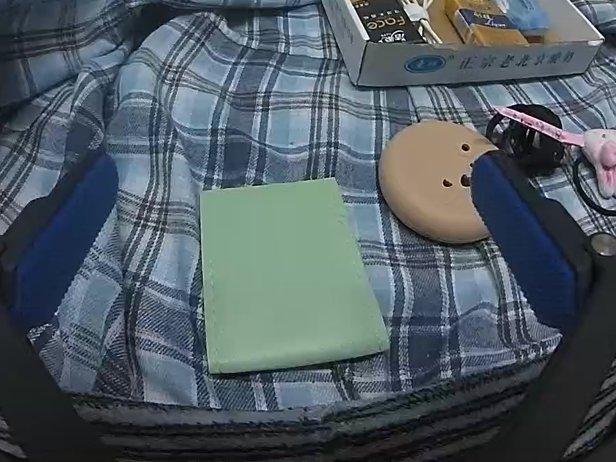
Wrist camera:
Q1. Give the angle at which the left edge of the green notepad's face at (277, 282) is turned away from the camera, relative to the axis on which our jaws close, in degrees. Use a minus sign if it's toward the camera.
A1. -1

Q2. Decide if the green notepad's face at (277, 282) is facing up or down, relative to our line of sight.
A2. Up.

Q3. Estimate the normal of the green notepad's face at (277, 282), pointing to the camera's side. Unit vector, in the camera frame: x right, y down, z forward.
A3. [0.04, -0.56, -0.83]

